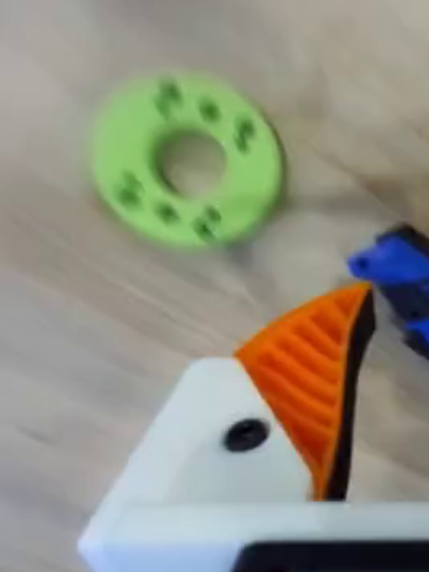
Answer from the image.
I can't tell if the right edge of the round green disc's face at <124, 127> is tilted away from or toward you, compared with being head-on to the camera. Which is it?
toward
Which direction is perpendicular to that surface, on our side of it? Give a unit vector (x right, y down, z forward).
(-0.19, 0.15, -0.97)
